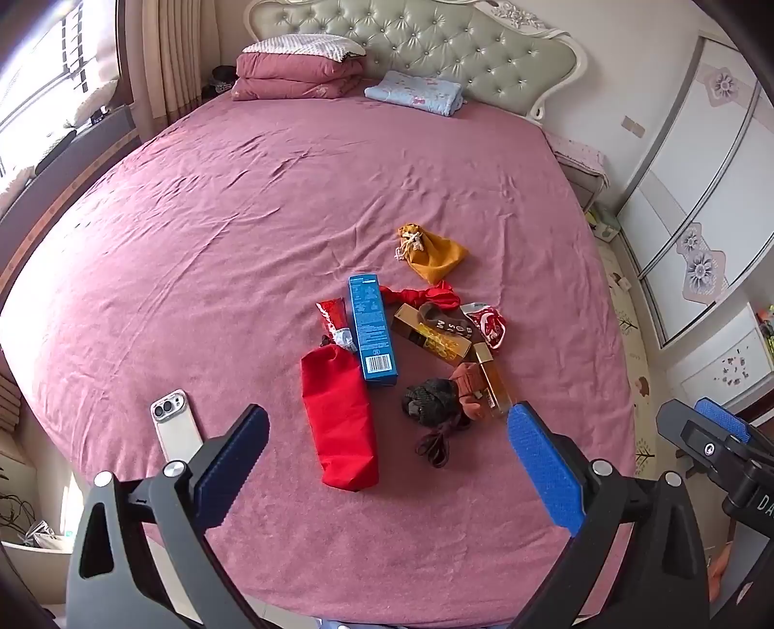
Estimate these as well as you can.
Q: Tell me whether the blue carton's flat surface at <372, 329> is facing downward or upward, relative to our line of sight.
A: upward
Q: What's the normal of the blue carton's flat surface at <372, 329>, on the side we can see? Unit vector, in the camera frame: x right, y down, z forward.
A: x=0.02, y=-0.53, z=-0.85
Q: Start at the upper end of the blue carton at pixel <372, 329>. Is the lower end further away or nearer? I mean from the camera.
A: nearer
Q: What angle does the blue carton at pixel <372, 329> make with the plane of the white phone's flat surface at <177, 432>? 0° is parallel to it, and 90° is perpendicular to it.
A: 0 degrees
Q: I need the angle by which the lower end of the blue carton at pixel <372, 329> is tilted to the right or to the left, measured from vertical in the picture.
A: to the right by 10 degrees
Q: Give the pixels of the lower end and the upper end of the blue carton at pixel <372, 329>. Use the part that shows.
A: <382, 386> and <363, 272>
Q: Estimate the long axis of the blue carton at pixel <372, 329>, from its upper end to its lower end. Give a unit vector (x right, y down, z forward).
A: x=0.17, y=0.84, z=-0.52
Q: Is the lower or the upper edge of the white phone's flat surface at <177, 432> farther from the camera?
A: the upper edge
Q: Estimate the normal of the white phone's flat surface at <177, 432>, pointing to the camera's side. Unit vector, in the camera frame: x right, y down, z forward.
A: x=0.14, y=-0.54, z=-0.83
